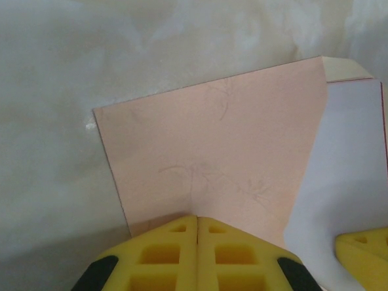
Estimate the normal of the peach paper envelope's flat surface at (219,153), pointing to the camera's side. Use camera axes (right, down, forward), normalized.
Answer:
x=0.50, y=0.08, z=-0.86
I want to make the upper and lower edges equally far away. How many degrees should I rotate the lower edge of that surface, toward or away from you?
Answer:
turn it 7° toward me
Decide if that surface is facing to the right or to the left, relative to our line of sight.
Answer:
right
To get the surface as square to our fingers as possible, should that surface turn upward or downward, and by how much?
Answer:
turn it 23° down
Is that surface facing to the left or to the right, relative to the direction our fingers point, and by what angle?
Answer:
33° right
